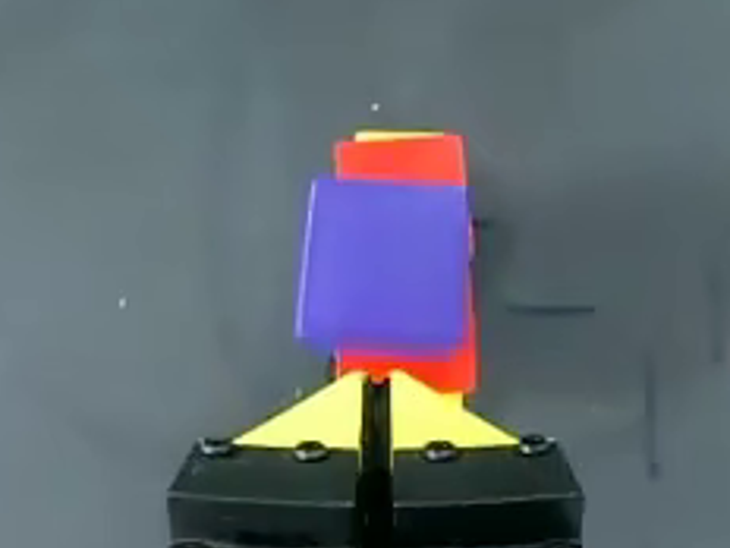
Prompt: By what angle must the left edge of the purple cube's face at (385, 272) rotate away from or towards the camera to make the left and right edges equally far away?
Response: Turn it 1 degree away from the camera.

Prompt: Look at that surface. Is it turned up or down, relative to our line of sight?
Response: Up.

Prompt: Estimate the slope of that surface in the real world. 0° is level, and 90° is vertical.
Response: 17 degrees.

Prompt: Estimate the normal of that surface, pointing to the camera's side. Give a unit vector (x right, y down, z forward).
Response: (-0.01, -0.46, -0.89)

